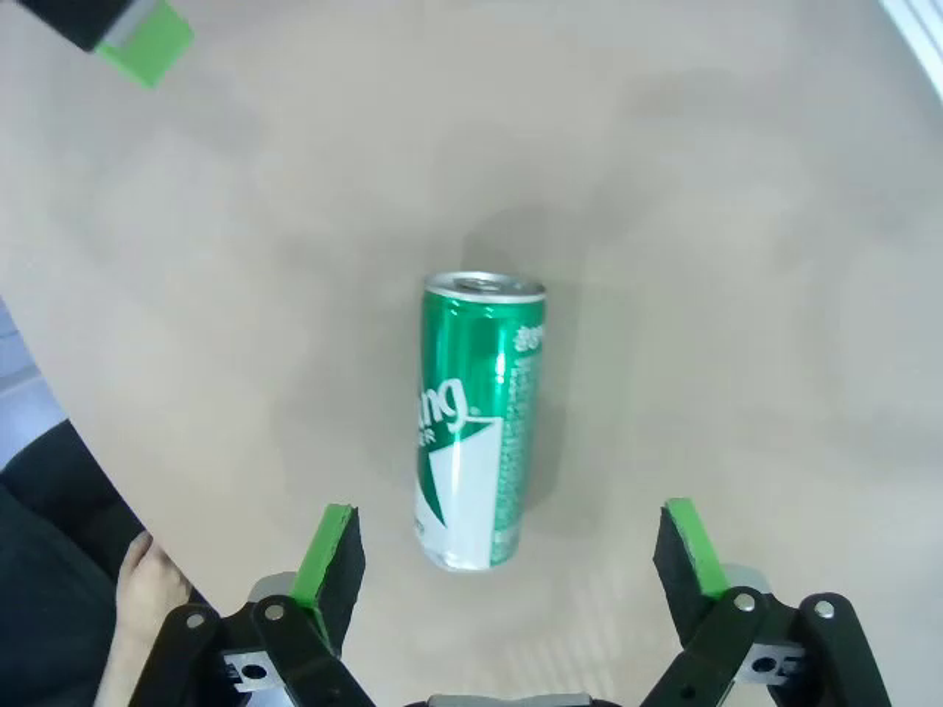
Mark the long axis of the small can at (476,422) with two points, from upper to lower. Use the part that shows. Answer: (491,273) and (461,571)
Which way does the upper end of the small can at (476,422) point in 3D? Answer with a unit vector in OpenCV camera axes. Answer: [0.09, -0.95, -0.29]
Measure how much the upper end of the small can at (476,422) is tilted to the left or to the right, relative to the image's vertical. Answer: Right by 6°.
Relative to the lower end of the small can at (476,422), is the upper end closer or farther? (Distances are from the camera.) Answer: Closer.
